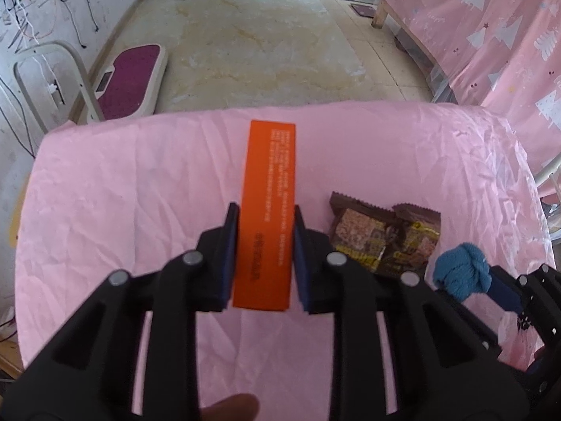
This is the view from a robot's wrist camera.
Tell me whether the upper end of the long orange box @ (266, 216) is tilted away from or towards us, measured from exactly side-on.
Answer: away
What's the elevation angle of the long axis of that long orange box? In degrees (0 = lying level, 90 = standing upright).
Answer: 3 degrees
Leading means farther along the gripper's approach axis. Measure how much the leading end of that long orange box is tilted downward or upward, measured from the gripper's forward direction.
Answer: up by 47 degrees
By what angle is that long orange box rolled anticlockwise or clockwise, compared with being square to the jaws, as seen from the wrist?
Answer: clockwise by 5 degrees
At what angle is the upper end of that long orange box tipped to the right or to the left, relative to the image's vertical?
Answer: right by 4 degrees
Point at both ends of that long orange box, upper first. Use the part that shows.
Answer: (271, 121) and (259, 310)
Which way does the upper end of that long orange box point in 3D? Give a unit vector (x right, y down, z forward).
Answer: [0.04, -0.97, 0.25]
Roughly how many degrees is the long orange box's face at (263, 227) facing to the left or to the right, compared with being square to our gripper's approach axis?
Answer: right by 3 degrees
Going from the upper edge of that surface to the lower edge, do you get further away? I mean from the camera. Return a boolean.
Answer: false
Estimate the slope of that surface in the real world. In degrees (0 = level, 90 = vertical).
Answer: 3 degrees
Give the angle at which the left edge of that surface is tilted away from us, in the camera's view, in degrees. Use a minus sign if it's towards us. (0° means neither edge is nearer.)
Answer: -3
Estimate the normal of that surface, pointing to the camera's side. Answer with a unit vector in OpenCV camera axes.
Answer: [0.11, -0.25, -0.96]
